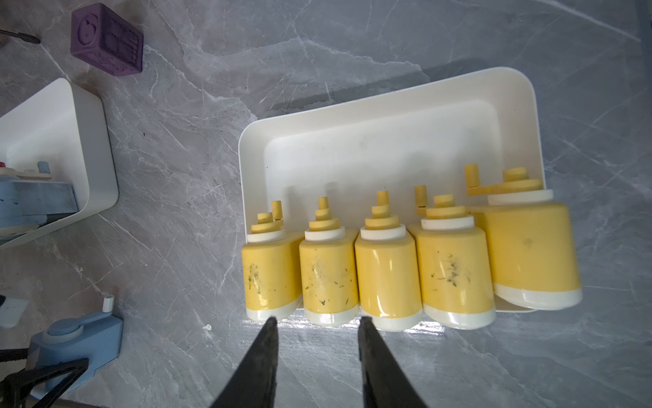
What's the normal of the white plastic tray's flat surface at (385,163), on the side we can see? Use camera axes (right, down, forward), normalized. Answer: x=-0.23, y=0.00, z=-0.97
